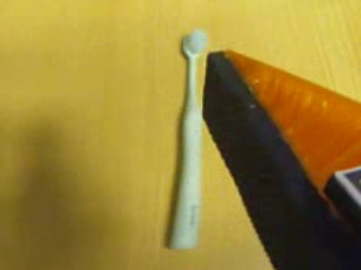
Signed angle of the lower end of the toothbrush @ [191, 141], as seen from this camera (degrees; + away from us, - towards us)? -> -24
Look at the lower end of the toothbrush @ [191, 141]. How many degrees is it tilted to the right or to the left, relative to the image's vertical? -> 3 degrees left
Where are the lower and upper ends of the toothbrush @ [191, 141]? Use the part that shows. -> [181, 249] and [194, 29]
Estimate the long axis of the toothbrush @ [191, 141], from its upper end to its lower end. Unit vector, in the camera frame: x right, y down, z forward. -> [-0.03, 0.91, -0.40]
